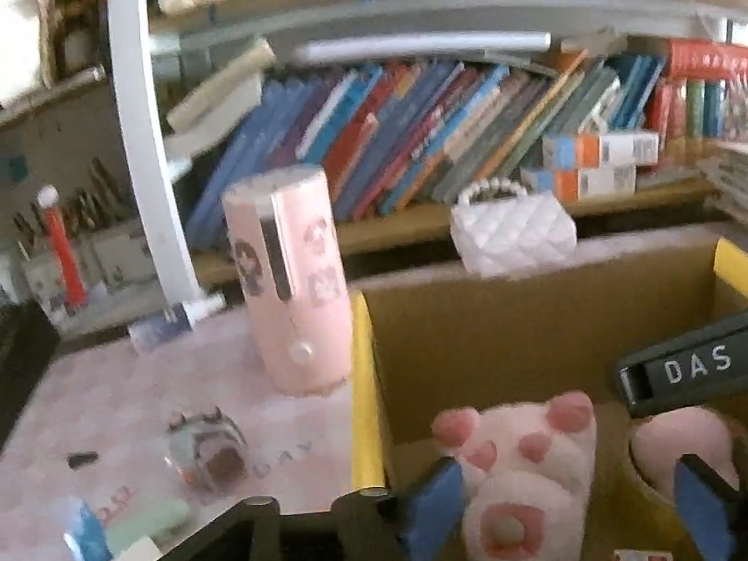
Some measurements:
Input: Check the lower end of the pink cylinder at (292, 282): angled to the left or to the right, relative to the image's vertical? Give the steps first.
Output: Ends: lower (320, 393); upper (271, 170)
Result: right
